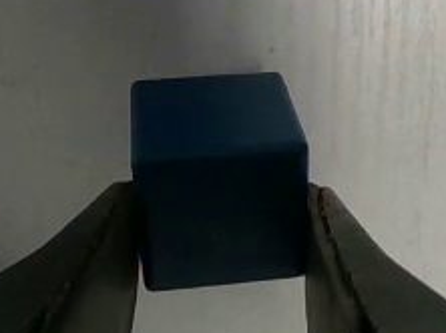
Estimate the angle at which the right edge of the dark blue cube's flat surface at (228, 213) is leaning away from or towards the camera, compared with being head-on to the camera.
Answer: 7 degrees away
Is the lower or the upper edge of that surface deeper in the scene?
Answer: lower
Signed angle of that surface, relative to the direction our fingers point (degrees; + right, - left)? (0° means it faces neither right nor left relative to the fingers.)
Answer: 9
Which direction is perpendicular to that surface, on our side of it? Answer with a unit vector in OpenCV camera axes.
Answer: x=0.10, y=0.48, z=-0.87
